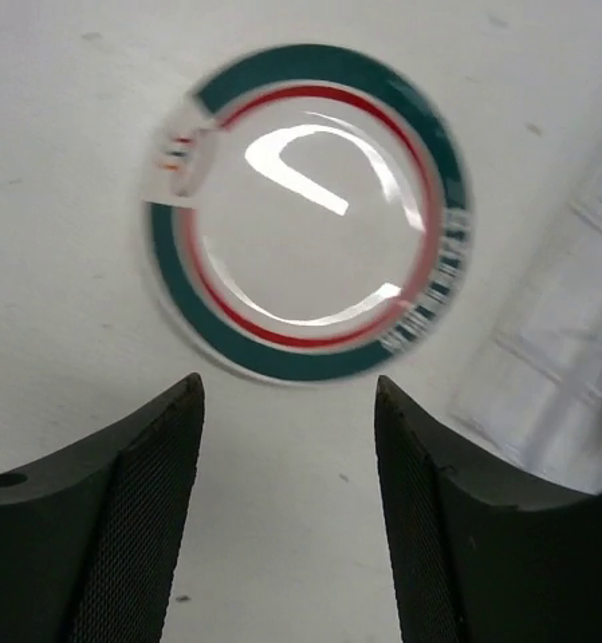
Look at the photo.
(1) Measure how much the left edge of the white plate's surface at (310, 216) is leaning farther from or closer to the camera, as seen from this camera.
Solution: 13 deg closer
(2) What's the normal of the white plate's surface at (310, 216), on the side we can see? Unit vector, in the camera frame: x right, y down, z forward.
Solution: (0.20, 0.11, -0.97)
